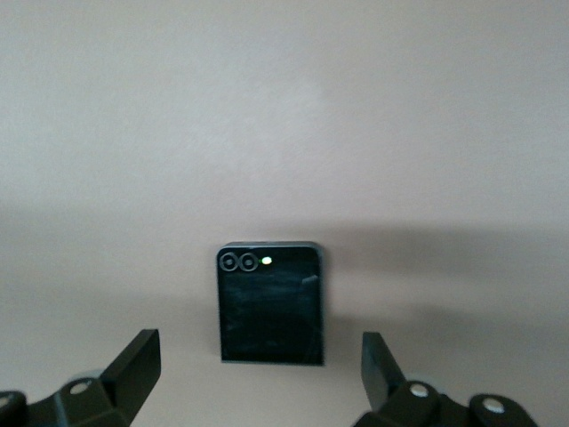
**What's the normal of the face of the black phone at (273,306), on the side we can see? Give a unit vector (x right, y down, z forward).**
x=-0.15, y=0.08, z=-0.99

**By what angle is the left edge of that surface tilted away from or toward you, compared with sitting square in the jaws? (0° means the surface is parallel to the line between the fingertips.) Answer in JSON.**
{"direction": "away", "degrees": 8}

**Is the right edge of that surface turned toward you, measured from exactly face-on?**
Yes

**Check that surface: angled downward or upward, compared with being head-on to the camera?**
Down

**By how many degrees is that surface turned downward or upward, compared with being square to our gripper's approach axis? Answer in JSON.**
{"direction": "up", "degrees": 2}

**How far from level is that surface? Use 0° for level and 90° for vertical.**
1°

